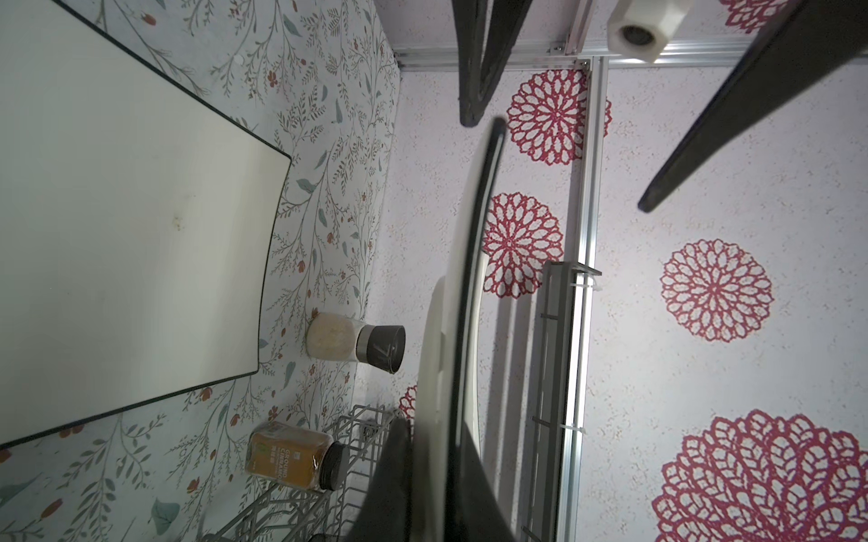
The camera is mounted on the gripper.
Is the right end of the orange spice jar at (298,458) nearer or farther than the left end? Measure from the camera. Nearer
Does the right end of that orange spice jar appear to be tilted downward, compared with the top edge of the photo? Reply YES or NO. YES
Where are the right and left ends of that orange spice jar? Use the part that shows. (347,472) and (247,442)
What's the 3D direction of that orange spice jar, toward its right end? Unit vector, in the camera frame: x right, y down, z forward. x=0.98, y=0.15, z=-0.16
